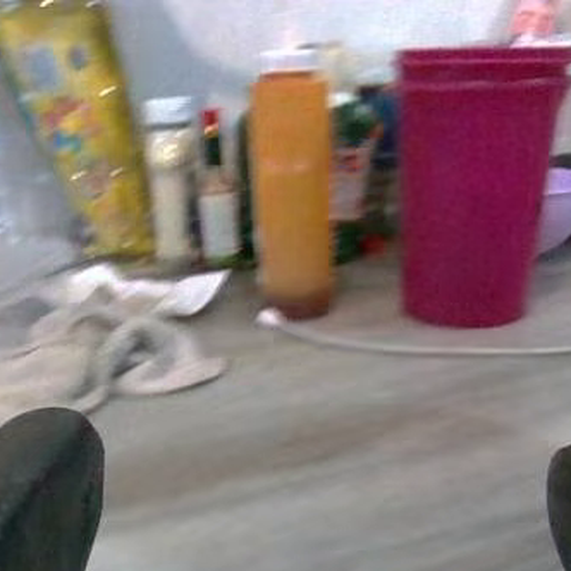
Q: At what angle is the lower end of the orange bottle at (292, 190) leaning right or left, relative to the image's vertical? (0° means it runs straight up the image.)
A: 2 deg right
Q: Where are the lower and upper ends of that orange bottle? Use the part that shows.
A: (297, 317) and (288, 49)
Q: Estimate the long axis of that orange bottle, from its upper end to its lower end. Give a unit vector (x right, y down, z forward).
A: (0.04, 0.97, 0.24)
